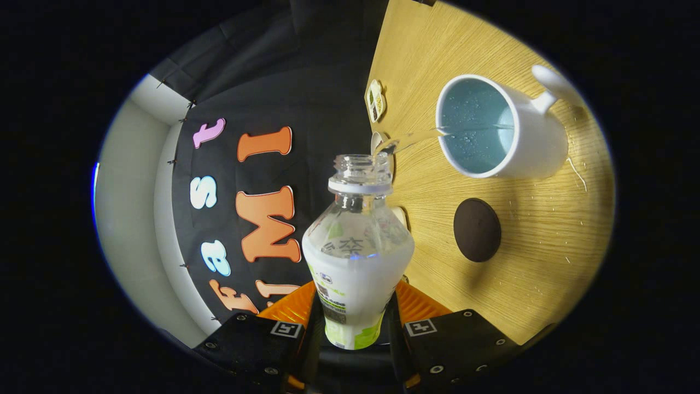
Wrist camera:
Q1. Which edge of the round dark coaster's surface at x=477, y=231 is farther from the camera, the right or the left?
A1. the left edge

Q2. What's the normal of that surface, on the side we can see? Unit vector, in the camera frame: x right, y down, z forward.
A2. x=-0.99, y=0.05, z=-0.10

